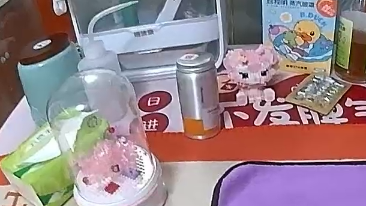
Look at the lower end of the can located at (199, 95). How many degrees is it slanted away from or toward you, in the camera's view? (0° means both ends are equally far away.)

25° away

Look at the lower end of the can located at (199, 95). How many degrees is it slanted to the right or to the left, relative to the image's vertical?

6° right

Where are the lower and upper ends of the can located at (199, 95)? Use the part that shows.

(204, 139) and (194, 52)

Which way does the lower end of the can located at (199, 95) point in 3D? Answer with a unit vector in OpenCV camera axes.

[0.13, 0.89, 0.43]

